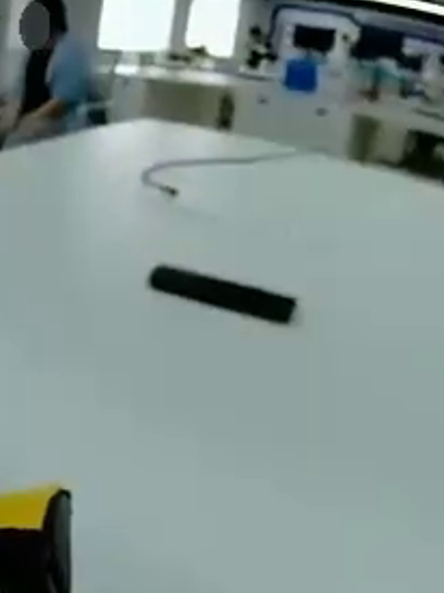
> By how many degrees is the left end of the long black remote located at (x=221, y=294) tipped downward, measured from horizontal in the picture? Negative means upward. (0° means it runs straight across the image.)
-15
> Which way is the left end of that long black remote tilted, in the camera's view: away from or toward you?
away
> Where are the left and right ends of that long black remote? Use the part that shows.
(x=150, y=274) and (x=293, y=313)
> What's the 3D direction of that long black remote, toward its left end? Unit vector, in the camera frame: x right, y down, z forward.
(-0.93, -0.25, 0.26)
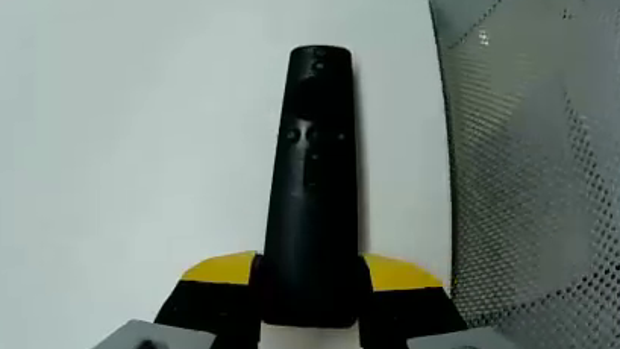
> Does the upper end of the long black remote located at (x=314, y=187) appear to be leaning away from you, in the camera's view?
yes
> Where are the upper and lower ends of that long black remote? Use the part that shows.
(x=317, y=46) and (x=311, y=327)
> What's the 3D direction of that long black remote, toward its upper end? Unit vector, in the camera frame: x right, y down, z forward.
(0.03, -0.88, 0.47)
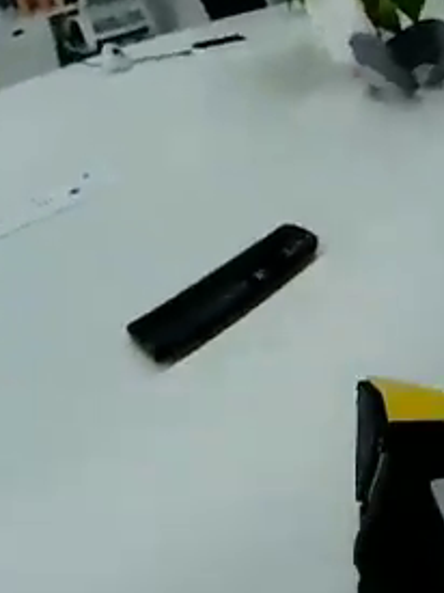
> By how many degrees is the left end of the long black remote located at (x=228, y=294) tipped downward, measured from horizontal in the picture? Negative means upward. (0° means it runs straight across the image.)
34
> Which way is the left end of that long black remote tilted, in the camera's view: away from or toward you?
toward
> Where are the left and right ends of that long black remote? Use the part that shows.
(x=139, y=350) and (x=313, y=232)
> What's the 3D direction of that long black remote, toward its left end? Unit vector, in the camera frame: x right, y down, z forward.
(-0.75, 0.50, -0.43)
